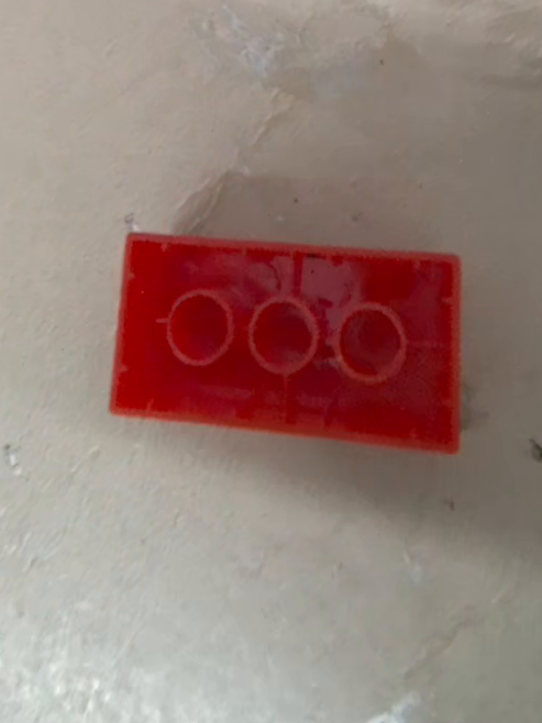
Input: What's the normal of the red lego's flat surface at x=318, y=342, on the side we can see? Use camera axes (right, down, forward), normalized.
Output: x=-0.21, y=0.06, z=-0.97
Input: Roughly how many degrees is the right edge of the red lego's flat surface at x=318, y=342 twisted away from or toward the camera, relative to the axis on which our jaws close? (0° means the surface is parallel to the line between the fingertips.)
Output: toward by 14°
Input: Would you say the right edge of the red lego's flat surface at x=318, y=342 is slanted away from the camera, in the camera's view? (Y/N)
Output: N
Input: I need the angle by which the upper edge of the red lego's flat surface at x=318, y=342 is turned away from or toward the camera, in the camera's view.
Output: toward by 2°
